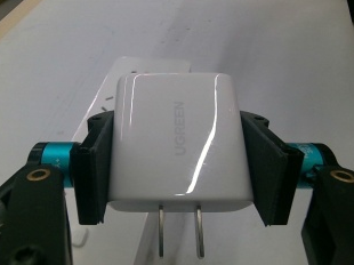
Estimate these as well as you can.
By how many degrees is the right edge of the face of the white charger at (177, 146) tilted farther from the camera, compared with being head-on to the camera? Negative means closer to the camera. 4
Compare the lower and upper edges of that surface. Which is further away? upper
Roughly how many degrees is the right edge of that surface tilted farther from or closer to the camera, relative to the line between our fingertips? 1 degree closer
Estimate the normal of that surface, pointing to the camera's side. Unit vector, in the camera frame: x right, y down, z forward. [0.06, -0.40, -0.91]
